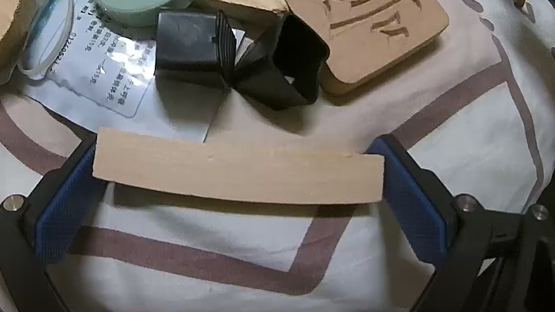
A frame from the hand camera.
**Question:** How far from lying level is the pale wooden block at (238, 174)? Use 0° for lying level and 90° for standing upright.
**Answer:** 0 degrees

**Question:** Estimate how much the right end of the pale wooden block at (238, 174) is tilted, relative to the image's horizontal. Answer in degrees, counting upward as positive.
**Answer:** -6

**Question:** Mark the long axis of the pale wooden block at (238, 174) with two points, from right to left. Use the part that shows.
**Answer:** (383, 180) and (95, 148)

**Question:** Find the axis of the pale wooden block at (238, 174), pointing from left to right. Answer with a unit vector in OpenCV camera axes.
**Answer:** (0.98, 0.10, 0.19)

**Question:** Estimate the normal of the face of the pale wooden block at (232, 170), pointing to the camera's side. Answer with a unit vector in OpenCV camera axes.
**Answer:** (0.19, 0.01, -0.98)

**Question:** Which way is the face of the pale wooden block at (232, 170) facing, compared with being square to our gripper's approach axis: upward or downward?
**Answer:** upward

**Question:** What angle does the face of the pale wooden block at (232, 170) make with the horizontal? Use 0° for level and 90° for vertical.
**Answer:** 9 degrees

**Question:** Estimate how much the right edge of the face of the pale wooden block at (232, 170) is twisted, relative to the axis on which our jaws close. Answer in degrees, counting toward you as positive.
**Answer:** -3

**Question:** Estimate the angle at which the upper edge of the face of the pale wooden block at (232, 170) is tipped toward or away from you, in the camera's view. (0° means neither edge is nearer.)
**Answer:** 4 degrees toward me

